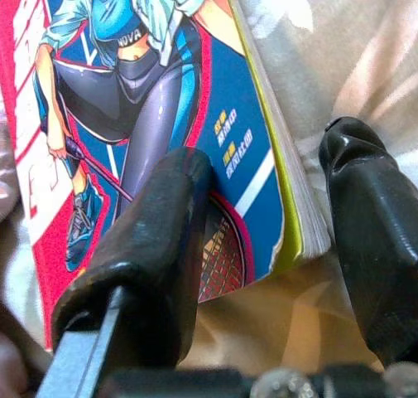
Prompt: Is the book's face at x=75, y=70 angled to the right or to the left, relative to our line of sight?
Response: to the left

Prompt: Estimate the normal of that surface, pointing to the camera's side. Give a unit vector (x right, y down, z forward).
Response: (-0.61, -0.01, -0.79)

